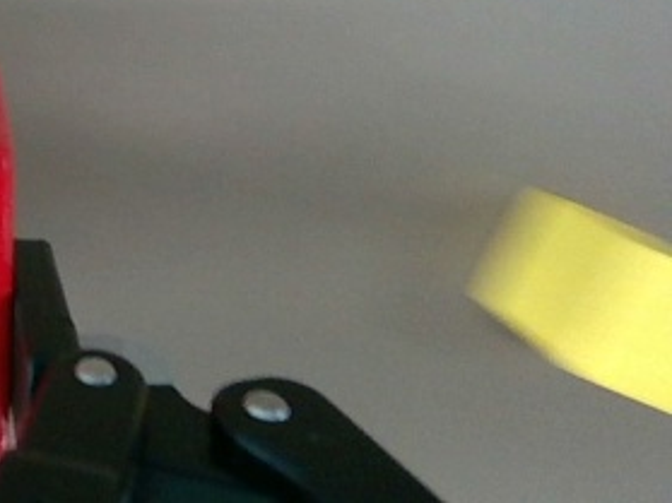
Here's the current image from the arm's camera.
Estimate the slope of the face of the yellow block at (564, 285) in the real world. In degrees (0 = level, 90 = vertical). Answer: 86 degrees
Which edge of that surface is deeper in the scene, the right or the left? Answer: The left edge
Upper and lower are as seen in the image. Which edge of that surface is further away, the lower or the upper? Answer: The upper edge
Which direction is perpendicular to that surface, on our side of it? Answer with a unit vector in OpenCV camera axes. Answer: x=-0.79, y=-0.37, z=-0.49
